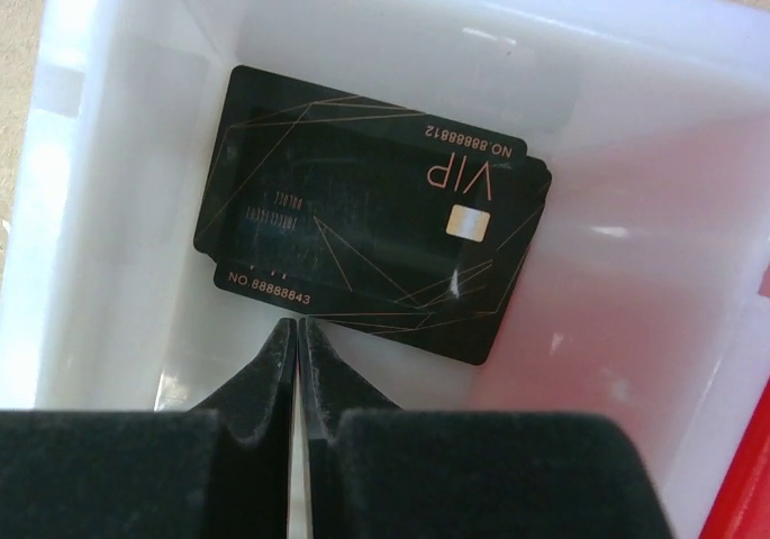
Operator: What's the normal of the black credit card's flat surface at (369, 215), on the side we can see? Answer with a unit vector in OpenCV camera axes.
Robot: (0.11, 0.14, -0.98)
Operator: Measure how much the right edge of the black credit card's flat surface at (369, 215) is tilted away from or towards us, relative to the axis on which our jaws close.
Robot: 3° towards us.
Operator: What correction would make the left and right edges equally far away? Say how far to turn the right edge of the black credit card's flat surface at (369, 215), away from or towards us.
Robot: Turn it 5° towards us.
